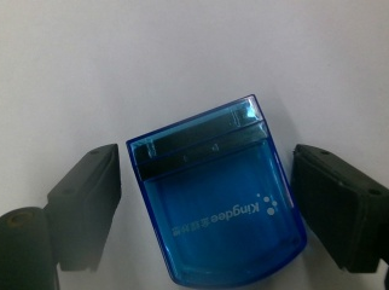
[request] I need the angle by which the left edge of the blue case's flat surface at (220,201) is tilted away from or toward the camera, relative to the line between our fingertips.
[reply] away from the camera by 7°
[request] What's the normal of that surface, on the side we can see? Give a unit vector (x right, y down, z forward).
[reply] [-0.07, -0.02, -1.00]
